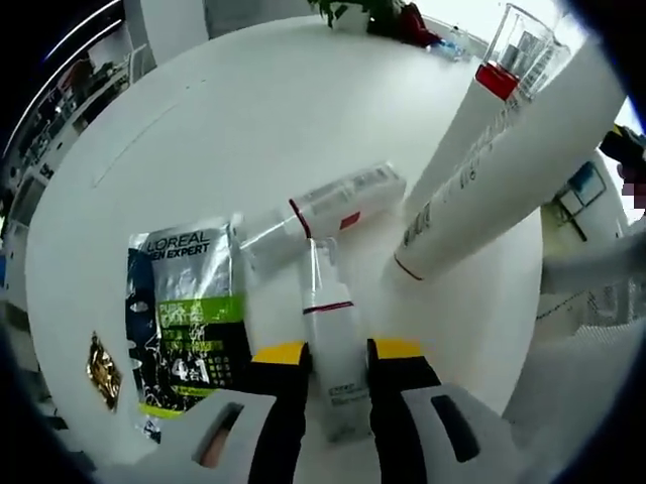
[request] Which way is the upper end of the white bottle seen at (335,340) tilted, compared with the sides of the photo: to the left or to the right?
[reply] Left.
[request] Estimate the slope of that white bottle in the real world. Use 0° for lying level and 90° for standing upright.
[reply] 7°.
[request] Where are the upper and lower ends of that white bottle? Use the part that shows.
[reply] (317,238) and (355,438)
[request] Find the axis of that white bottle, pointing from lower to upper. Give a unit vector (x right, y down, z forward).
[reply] x=-0.16, y=-0.85, z=0.49
